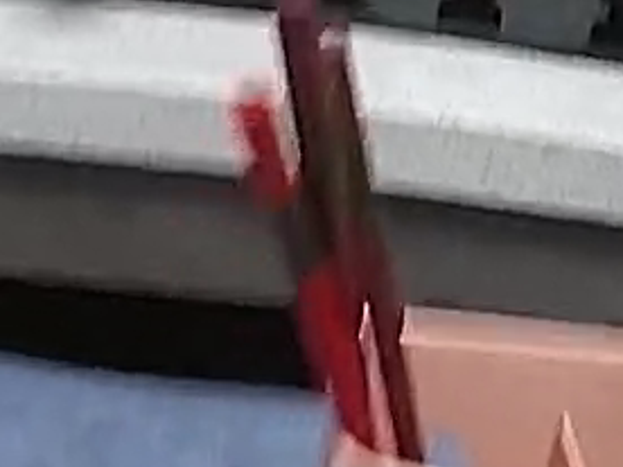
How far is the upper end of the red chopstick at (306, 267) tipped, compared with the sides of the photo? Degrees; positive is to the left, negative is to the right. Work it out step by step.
Ends: upper (247, 89); lower (363, 446)
Result: 18
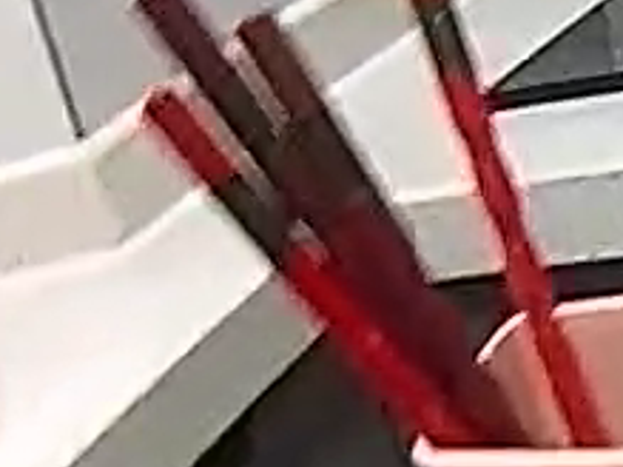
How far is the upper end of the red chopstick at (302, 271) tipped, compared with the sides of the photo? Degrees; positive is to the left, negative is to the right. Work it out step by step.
Ends: upper (153, 90); lower (455, 451)
Result: 40
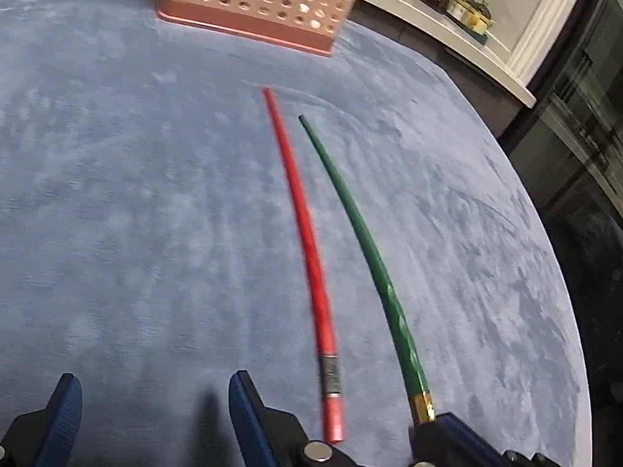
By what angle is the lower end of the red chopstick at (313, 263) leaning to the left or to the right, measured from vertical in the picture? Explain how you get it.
Ends: lower (335, 443); upper (266, 87)
Result: 11 degrees right
